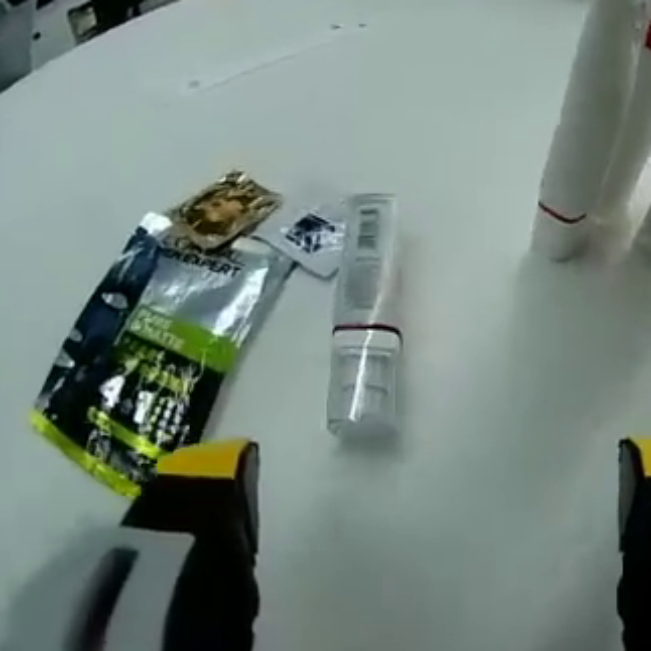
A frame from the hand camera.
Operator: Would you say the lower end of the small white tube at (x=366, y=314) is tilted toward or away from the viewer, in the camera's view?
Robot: toward
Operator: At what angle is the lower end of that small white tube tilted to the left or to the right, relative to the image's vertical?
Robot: 3 degrees left
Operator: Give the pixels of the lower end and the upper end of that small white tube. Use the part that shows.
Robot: (x=361, y=435) and (x=374, y=193)
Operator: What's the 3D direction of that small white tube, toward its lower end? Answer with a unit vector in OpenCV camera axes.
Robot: x=-0.10, y=0.89, z=-0.45
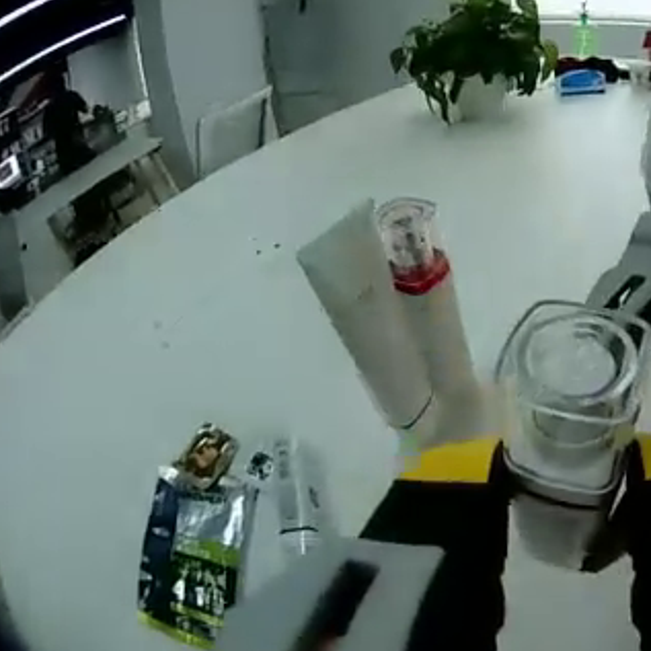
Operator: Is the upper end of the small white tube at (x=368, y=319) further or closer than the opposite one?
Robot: closer
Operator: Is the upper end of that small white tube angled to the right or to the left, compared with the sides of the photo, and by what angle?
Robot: 24 degrees left
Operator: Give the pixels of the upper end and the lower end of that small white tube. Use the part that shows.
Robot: (x=327, y=213) and (x=419, y=422)
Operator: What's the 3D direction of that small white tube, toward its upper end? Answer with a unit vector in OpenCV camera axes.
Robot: x=-0.38, y=-0.74, z=-0.55
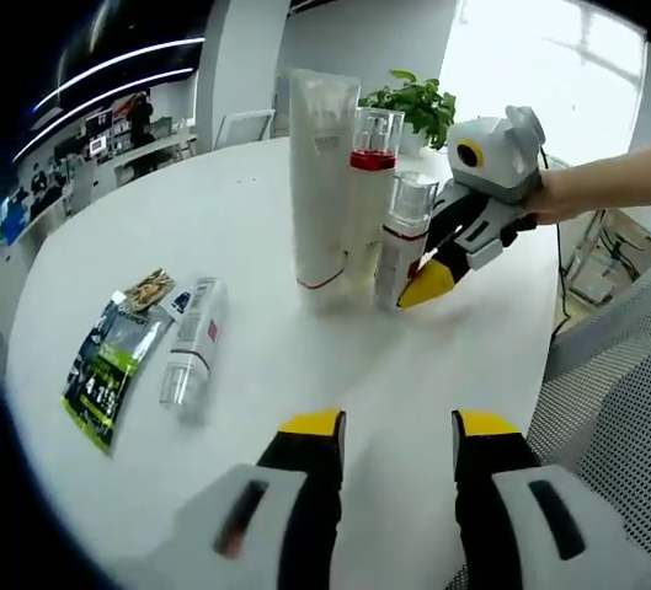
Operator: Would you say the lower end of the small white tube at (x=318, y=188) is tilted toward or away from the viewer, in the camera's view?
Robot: away
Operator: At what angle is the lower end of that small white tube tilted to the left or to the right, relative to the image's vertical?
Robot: 2 degrees left
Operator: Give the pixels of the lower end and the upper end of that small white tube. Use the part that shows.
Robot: (x=320, y=310) and (x=329, y=69)
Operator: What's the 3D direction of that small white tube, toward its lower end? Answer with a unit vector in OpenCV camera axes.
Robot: x=0.03, y=0.77, z=0.64
